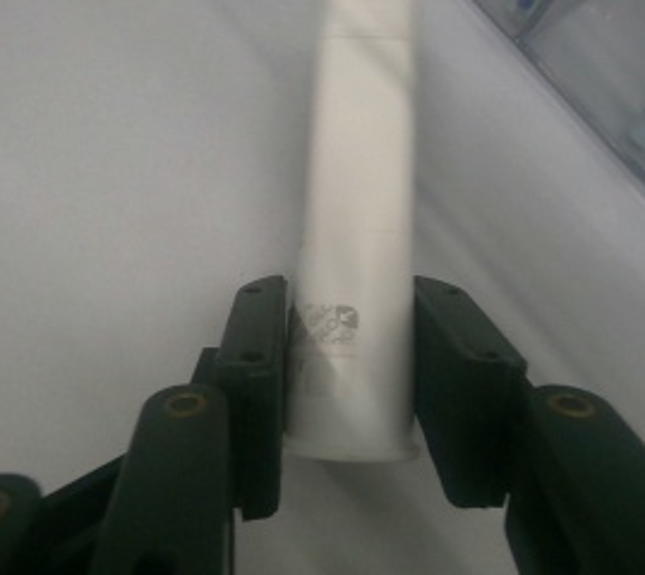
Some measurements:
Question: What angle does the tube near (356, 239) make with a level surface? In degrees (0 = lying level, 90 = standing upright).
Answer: 4°

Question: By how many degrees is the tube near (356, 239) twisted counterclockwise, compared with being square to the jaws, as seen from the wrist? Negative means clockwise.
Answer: -4

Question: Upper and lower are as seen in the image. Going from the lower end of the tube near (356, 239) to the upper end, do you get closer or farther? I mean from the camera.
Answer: Farther

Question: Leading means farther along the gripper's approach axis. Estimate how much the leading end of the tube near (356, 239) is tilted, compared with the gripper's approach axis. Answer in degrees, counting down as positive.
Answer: -61

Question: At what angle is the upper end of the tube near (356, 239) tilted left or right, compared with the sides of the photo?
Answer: 3° right

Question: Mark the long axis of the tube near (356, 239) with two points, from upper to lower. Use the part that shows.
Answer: (367, 0) and (346, 461)

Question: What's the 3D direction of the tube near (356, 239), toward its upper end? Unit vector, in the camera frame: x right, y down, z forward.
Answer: (0.06, -0.98, 0.19)

